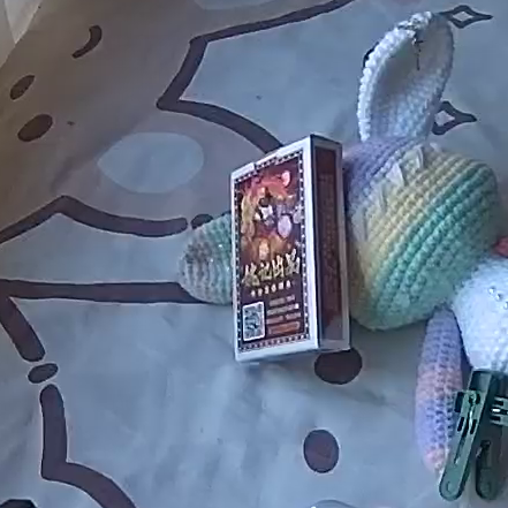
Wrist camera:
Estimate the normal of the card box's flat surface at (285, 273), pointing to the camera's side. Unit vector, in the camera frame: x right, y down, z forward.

(-0.74, -0.24, -0.63)

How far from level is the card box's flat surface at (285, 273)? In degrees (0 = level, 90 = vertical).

37 degrees.

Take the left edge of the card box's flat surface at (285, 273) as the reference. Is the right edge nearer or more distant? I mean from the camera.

Nearer.

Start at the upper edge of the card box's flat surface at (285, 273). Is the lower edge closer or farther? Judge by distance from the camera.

Closer.

